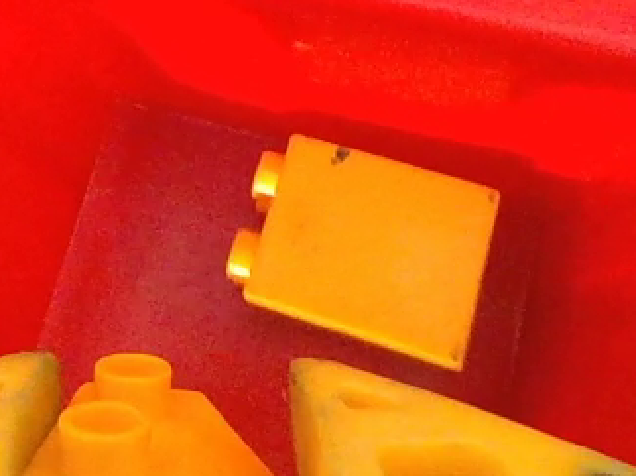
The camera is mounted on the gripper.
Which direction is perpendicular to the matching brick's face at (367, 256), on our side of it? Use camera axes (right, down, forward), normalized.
(0.02, -0.15, -0.99)
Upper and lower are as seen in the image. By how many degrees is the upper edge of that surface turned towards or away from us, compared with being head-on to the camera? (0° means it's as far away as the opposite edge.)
7 deg away from us
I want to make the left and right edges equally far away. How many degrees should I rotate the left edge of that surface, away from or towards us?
turn it 5 deg away from us
